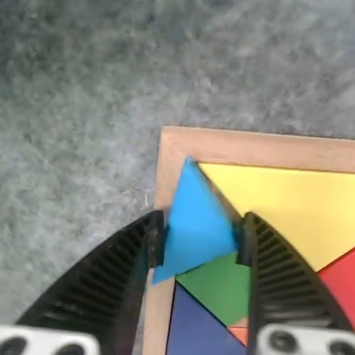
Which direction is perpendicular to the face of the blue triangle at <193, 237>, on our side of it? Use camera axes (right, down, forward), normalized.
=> [-0.08, 0.28, -0.96]
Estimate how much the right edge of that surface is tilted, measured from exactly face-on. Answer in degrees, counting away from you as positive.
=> -2
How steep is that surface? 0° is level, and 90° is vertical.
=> 15 deg
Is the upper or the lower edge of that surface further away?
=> the lower edge
